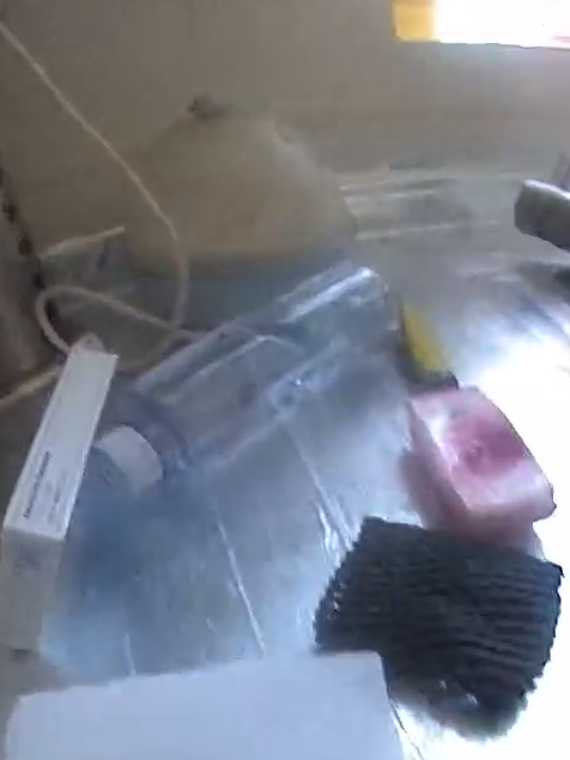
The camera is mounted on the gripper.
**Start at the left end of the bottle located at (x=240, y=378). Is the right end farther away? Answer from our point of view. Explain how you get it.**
Ends: right (x=386, y=286); left (x=99, y=479)
Axis, left to right (right, down, forward): x=0.69, y=-0.50, z=0.53
Result: Yes

